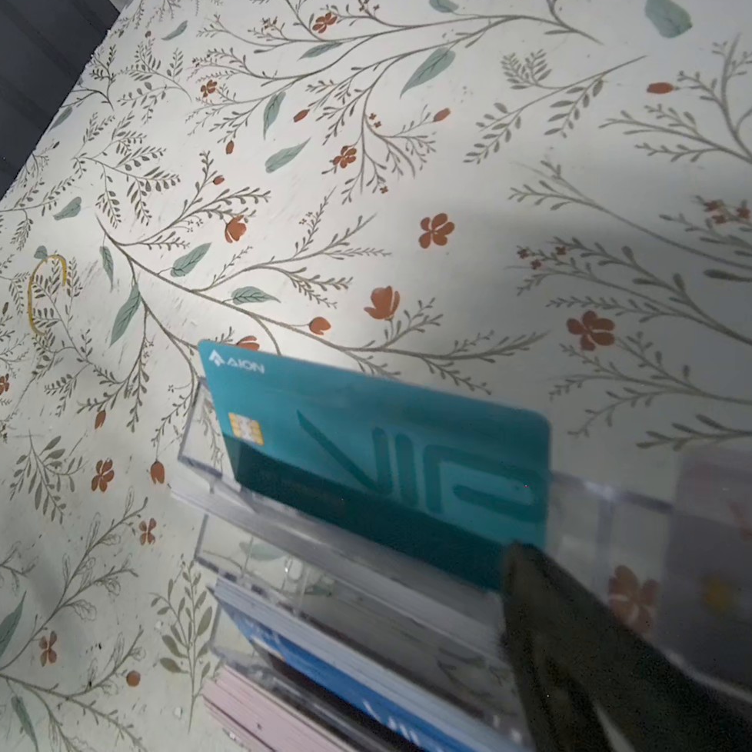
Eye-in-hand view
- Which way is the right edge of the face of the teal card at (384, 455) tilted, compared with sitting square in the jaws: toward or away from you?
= toward me
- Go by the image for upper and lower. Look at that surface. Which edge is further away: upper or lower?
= the lower edge
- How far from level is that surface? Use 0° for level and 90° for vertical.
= 48°
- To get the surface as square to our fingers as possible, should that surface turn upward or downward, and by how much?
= turn it 3° upward
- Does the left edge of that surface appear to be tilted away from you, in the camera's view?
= yes
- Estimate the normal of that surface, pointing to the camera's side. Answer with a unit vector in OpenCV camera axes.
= [-0.41, 0.52, -0.75]
